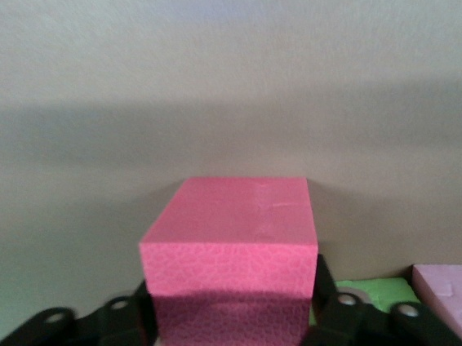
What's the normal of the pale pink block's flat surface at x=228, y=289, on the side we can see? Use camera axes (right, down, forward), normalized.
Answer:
x=-0.12, y=0.43, z=-0.90
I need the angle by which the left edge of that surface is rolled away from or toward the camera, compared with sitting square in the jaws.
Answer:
away by 2 degrees
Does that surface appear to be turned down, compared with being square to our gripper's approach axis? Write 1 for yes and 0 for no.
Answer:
1
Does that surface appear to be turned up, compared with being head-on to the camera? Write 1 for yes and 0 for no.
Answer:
0
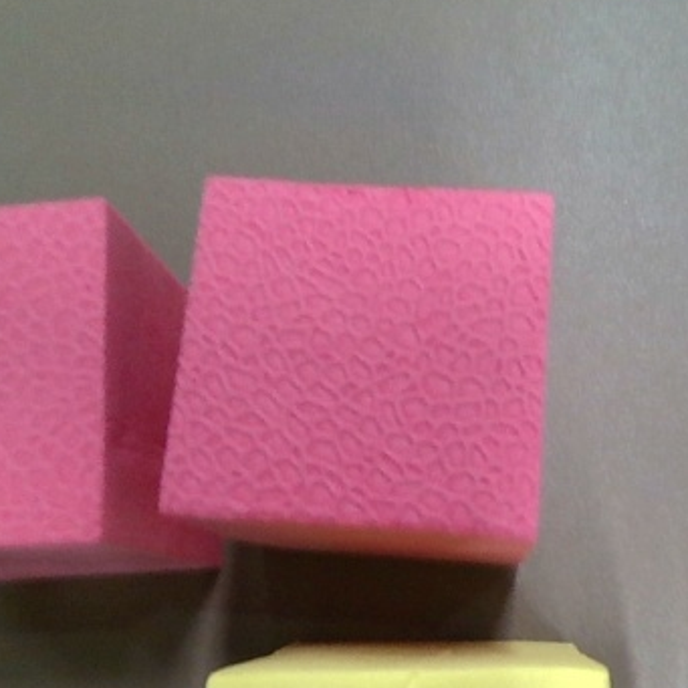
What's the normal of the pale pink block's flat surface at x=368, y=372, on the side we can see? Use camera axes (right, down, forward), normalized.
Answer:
x=-0.18, y=-0.34, z=-0.92
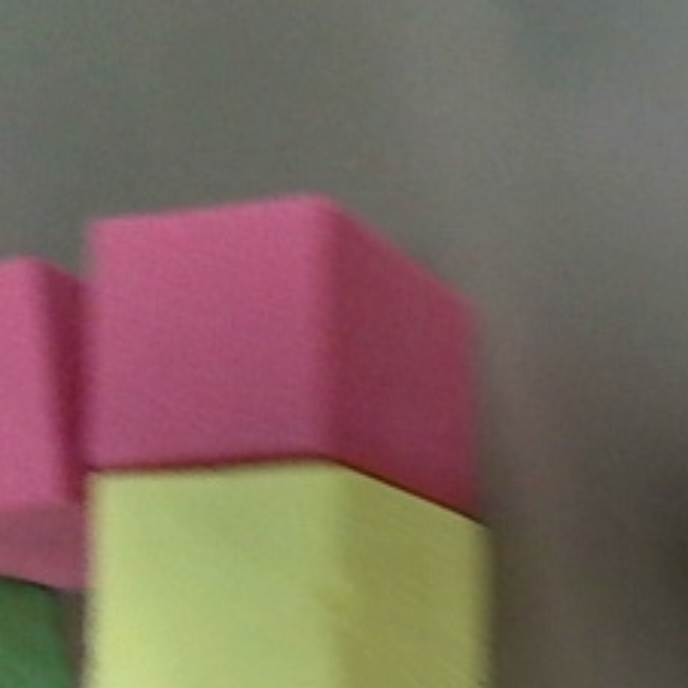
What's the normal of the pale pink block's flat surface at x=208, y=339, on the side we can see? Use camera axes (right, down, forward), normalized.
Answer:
x=-0.58, y=-0.33, z=-0.74
